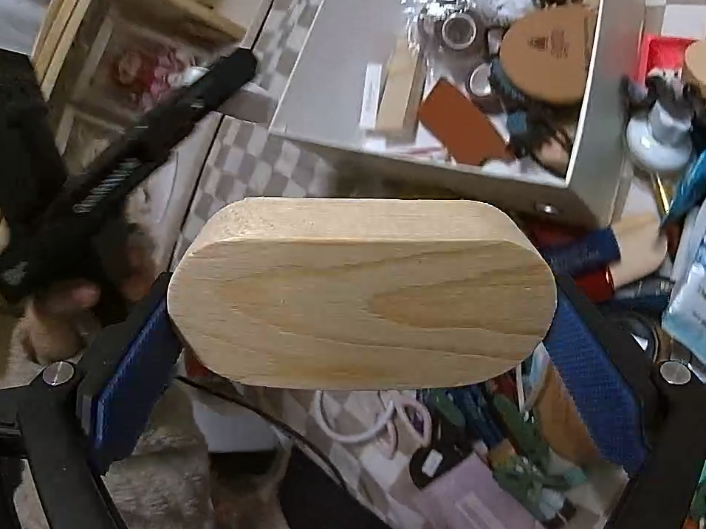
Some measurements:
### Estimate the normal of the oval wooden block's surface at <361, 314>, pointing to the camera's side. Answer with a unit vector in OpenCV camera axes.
[0.00, 0.54, -0.84]

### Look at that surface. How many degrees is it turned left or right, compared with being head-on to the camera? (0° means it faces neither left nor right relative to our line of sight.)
1 degree right

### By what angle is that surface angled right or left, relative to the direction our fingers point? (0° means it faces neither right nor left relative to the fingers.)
2 degrees right

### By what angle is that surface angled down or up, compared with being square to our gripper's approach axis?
4 degrees down

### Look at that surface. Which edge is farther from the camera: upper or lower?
lower

